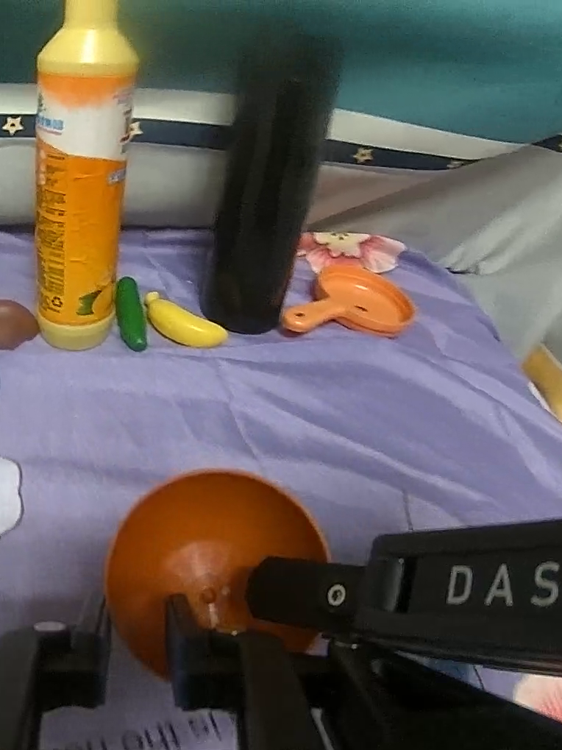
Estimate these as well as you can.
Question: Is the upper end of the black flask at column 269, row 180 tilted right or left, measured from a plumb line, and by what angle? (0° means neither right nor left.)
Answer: Left by 2 deg

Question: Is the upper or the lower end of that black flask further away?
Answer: The lower end

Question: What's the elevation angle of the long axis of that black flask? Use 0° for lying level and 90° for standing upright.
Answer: 87 deg

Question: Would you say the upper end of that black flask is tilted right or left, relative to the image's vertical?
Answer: Right

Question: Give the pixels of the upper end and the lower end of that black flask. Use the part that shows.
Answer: column 295, row 30 and column 237, row 332

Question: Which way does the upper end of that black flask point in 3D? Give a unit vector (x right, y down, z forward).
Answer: [0.25, -0.76, -0.60]

